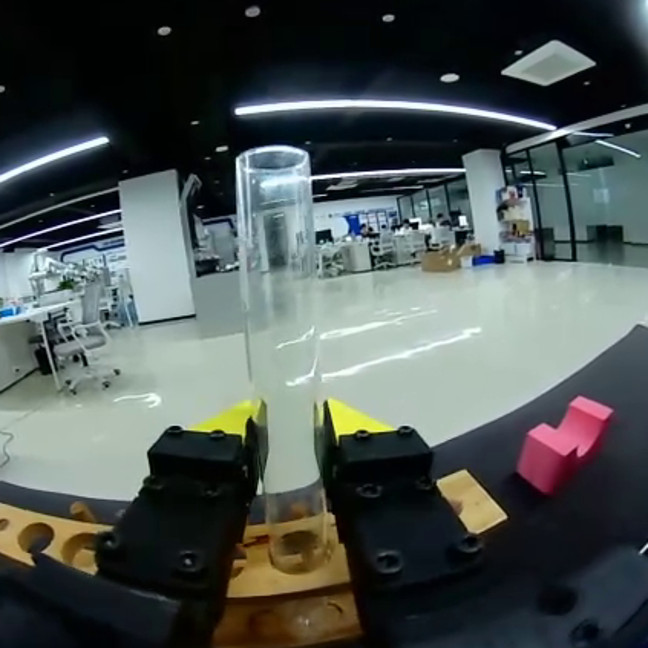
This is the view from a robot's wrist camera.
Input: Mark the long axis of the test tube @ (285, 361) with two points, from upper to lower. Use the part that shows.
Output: (275, 146) and (301, 572)
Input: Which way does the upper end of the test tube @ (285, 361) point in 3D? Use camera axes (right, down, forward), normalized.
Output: (-0.05, -1.00, -0.07)
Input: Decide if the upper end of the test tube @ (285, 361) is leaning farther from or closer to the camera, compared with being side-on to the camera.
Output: Closer to the camera
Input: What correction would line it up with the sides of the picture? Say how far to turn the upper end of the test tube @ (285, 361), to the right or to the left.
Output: Turn it to the right by 3°
